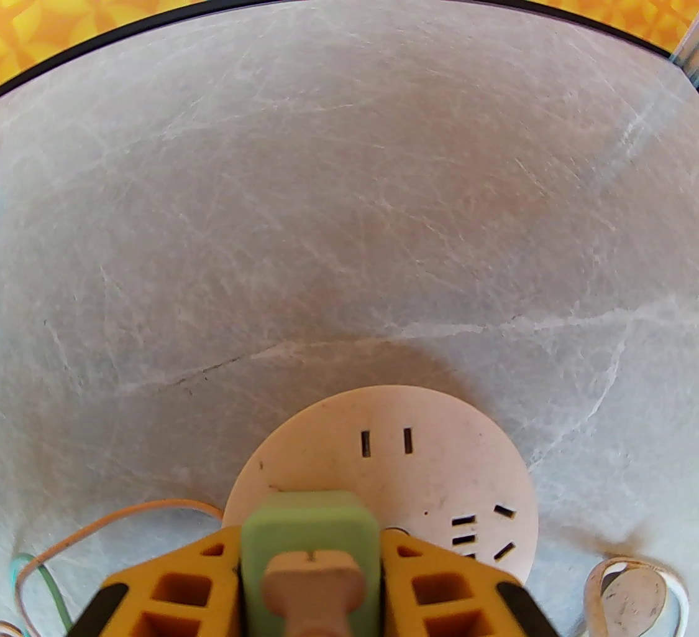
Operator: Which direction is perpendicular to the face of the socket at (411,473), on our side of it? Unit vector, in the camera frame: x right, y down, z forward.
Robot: (0.07, -0.29, -0.95)
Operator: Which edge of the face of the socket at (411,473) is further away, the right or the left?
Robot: the right edge
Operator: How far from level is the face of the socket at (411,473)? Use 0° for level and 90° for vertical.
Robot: 2 degrees
